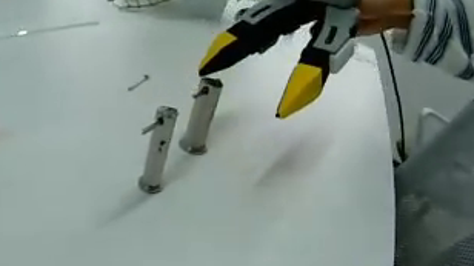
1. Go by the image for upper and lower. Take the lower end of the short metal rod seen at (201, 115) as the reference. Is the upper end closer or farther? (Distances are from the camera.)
closer
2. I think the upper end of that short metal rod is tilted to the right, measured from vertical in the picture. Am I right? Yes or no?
yes
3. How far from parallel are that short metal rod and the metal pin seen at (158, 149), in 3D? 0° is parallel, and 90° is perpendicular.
3 degrees
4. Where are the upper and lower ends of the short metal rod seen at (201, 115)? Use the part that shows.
(213, 78) and (190, 153)
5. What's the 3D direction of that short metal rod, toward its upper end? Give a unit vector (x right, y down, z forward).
x=0.32, y=-0.84, z=-0.44
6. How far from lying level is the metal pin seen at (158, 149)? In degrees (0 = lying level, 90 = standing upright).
88 degrees
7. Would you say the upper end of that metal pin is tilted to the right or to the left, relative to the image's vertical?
right
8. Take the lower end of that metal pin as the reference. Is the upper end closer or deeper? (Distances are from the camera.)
closer
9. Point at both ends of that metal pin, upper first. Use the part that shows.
(167, 106) and (149, 193)
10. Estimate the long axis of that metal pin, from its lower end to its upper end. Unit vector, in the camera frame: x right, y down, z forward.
x=0.29, y=-0.83, z=-0.48
